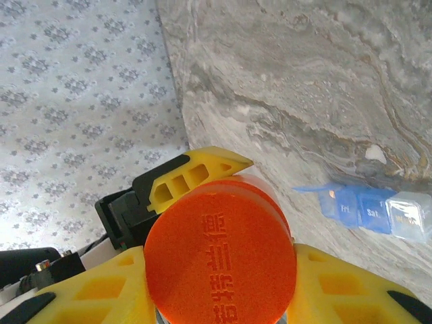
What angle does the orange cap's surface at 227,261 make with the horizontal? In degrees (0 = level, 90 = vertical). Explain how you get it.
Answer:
Normal (right, down, forward): x=-0.12, y=0.04, z=-0.99
Up: x=-0.86, y=0.33, z=-0.39
Result: 60 degrees
